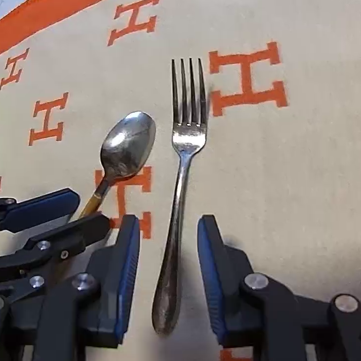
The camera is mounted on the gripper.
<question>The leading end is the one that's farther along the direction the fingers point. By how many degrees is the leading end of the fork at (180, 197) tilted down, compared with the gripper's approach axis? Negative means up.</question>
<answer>-62</answer>
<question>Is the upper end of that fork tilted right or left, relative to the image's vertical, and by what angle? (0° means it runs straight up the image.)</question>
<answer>right by 8°</answer>
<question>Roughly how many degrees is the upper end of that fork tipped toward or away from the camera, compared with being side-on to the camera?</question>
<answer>away by 5°</answer>
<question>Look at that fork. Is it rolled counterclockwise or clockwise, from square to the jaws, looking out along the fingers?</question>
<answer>clockwise</answer>
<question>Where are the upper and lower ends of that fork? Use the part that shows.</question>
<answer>(198, 59) and (159, 334)</answer>
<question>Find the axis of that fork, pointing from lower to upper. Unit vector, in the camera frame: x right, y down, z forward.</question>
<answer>(0.14, -0.98, 0.12)</answer>
